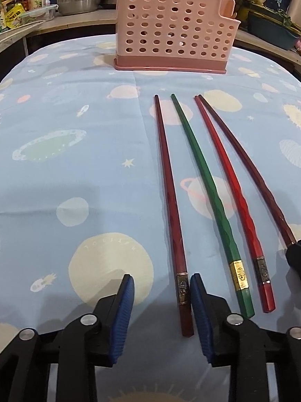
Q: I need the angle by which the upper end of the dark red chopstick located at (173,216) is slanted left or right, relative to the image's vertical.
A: left by 8°
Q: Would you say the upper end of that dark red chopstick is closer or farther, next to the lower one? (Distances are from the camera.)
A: farther
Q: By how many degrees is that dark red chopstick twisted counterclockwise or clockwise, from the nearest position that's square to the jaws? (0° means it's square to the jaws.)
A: counterclockwise by 7°
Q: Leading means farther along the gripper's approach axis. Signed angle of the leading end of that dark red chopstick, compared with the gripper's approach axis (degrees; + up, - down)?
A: 49
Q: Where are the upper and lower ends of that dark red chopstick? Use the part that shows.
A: (155,95) and (188,337)
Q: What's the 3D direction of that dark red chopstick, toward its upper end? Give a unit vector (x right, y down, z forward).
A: [-0.07, -0.85, 0.52]
